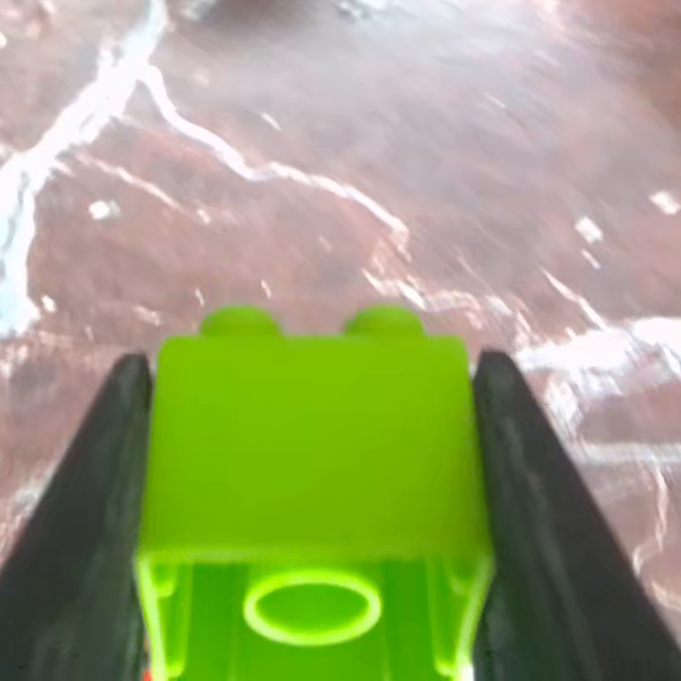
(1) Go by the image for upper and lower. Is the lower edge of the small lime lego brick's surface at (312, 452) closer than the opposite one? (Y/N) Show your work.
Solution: Normal (right, down, forward): (0.02, -0.50, -0.87)
Result: Y
